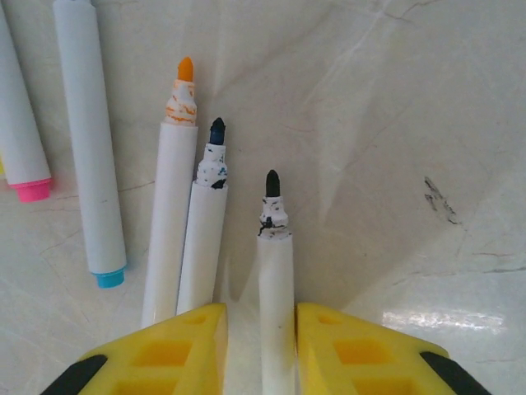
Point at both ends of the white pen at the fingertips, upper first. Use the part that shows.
273,170 and 277,394

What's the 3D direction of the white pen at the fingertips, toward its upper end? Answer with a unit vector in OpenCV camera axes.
x=-0.02, y=-0.98, z=-0.18

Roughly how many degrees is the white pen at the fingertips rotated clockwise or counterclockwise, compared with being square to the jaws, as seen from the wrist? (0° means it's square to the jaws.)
1 deg CCW

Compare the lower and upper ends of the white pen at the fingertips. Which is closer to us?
Upper

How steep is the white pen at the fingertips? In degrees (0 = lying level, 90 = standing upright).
4 deg

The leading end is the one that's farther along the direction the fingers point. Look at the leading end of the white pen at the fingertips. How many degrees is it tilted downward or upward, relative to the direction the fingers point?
75 deg up

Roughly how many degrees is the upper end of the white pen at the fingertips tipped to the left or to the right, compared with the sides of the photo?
1 deg left

